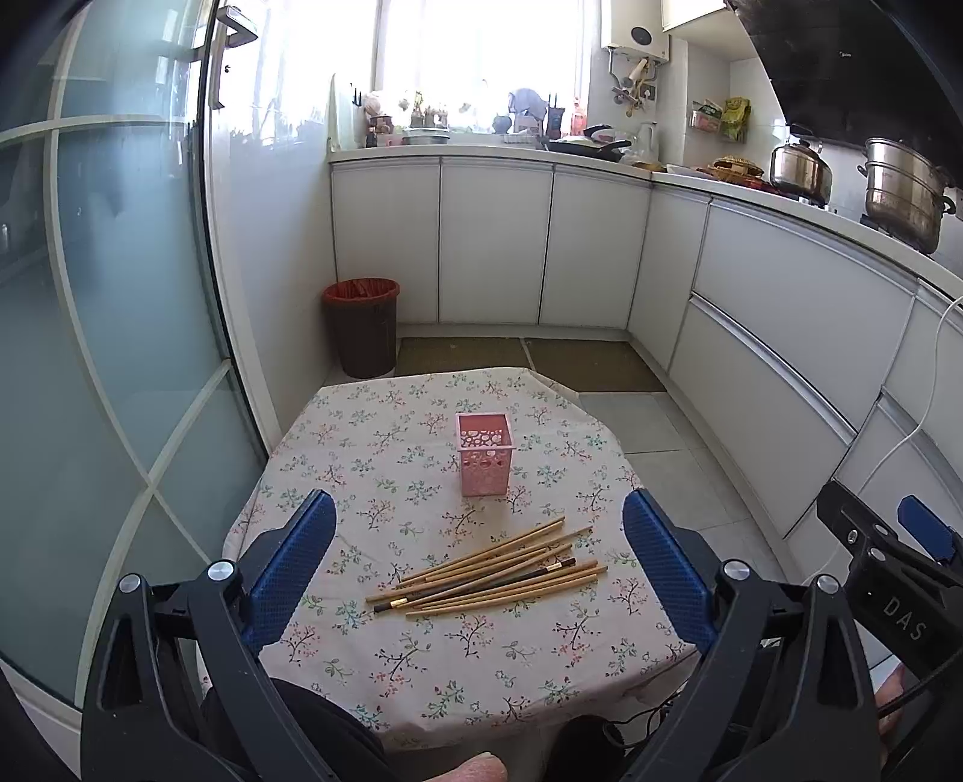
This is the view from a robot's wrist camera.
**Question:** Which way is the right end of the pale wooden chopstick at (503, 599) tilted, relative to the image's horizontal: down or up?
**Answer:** Up

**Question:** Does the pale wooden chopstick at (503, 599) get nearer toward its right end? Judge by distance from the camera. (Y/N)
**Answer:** N

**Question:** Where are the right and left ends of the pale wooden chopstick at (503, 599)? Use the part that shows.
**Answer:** (598, 576) and (405, 614)

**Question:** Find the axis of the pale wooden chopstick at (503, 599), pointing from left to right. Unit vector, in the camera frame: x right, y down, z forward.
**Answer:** [0.97, -0.08, 0.21]

